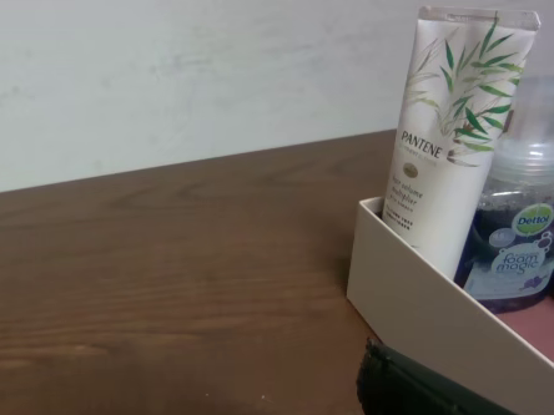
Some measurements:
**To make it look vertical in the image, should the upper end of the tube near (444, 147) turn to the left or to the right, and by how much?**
turn it to the left by 14 degrees

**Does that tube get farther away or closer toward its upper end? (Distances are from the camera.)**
closer

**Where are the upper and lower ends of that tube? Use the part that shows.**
(479, 1) and (415, 271)

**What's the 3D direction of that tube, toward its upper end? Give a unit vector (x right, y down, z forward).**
x=0.05, y=-0.92, z=-0.38

